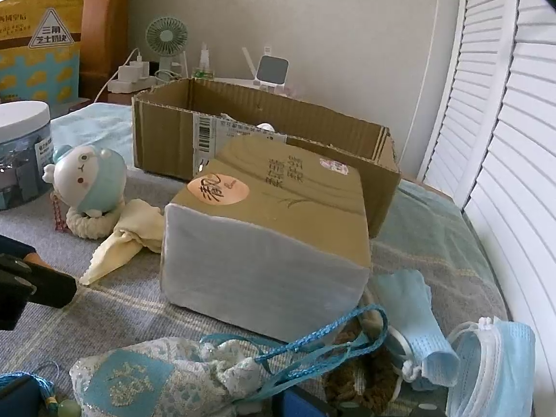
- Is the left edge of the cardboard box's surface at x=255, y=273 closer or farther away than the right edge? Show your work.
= Normal (right, down, forward): x=-0.15, y=0.38, z=-0.91
Result: Farther away.
